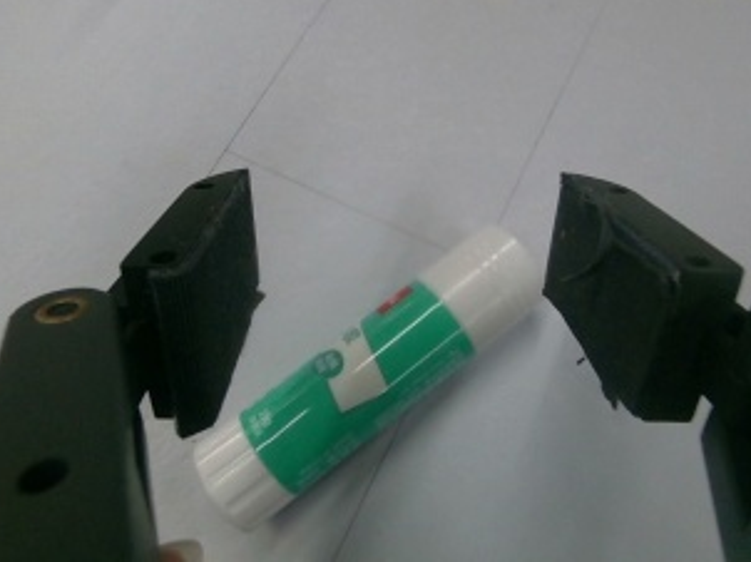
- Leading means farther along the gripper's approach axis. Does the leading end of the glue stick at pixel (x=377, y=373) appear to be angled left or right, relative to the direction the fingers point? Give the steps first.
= Ends: right (x=528, y=253); left (x=213, y=501)
Axis, left to right (right, down, forward): (0.79, -0.60, 0.11)
Fingers: (-0.01, -0.33, 0.94)
Result: right
